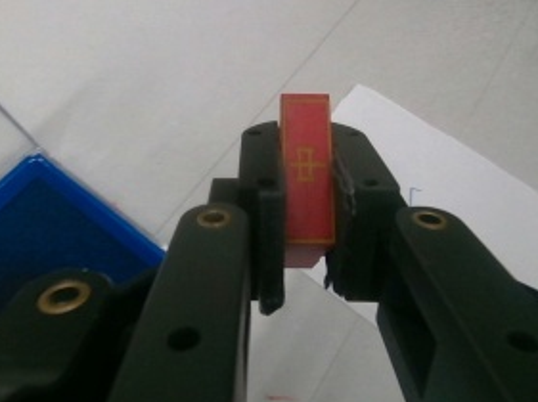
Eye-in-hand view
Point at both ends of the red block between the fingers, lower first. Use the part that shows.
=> (x=313, y=266) and (x=301, y=93)
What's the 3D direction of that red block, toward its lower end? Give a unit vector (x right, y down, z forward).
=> (0.05, 0.98, -0.18)
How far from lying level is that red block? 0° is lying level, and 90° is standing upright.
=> 13°
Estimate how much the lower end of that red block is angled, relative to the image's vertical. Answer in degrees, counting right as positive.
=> 4
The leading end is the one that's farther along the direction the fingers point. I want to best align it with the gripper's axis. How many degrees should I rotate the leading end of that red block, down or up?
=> turn it down by 62°
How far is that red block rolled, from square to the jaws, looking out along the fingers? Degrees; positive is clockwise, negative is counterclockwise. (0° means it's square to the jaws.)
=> -3
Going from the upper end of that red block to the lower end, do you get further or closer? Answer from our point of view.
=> closer
